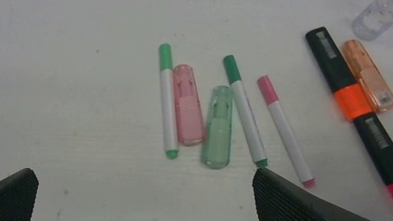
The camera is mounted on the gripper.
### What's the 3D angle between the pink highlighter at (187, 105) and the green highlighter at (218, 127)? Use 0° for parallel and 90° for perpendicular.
14°

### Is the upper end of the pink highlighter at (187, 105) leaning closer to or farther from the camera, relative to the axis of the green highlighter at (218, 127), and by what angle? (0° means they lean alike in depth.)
0°

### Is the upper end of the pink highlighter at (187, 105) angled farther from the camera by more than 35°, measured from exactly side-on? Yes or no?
no

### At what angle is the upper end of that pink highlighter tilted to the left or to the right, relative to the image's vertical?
8° to the left

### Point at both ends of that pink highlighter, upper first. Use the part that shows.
(182, 64) and (192, 145)

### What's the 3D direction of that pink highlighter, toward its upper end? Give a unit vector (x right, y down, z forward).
(-0.13, -0.93, 0.34)

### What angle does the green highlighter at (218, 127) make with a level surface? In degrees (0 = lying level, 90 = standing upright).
3°

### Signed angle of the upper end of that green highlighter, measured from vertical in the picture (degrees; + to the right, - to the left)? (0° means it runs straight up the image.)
5

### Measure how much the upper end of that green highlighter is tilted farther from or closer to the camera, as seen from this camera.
18° farther from the camera

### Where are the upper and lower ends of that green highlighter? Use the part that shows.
(222, 85) and (214, 168)

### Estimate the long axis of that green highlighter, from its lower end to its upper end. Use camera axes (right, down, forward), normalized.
(0.10, -0.93, 0.34)

